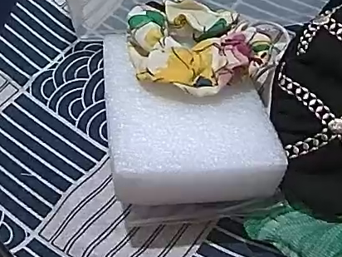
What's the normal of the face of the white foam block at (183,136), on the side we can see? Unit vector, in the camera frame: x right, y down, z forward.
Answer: (0.05, -0.62, -0.79)
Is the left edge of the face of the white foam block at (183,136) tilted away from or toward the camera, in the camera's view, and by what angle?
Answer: 5 degrees toward the camera
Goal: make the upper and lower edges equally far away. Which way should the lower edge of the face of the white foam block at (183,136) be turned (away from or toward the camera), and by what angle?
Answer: turn it 37 degrees away from the camera
